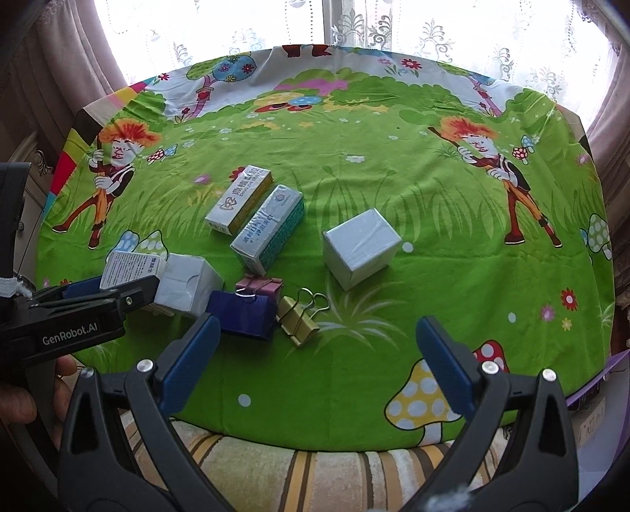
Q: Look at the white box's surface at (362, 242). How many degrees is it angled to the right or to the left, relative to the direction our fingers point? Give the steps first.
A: Normal (right, down, forward): (-0.04, -0.46, -0.89)
Fingers: (0.01, -0.30, 0.95)
Result: Left by 2°.
